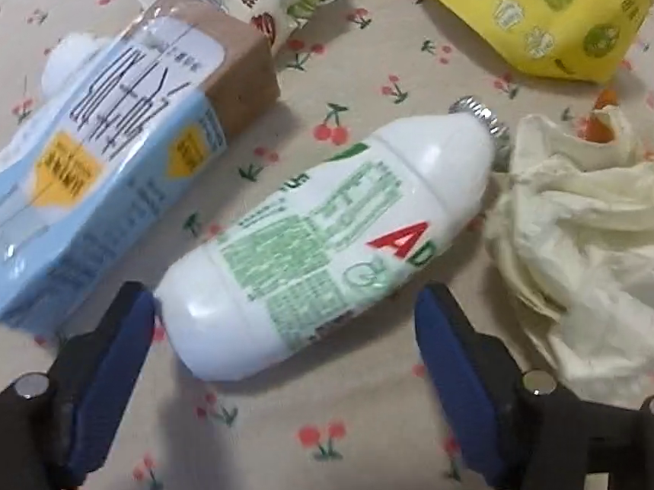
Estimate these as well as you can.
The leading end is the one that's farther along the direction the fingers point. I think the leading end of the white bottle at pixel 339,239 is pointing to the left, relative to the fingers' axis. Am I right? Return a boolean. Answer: False
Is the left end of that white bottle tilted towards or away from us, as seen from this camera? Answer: Towards
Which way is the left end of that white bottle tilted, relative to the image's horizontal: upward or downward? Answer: Down
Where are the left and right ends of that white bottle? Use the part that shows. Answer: 173,348 and 499,122
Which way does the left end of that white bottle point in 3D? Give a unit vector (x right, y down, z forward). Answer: (-0.82, 0.56, -0.14)
